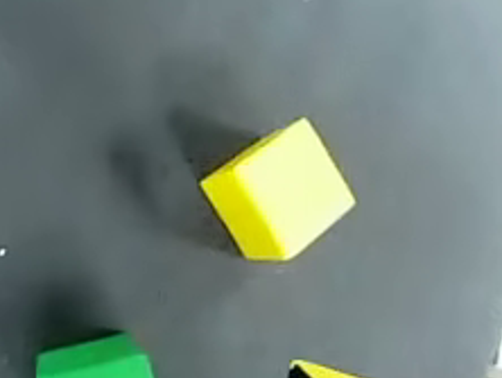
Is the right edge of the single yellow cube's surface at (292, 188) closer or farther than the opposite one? Farther
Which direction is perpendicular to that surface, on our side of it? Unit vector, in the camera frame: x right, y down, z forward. [0.41, -0.12, -0.90]
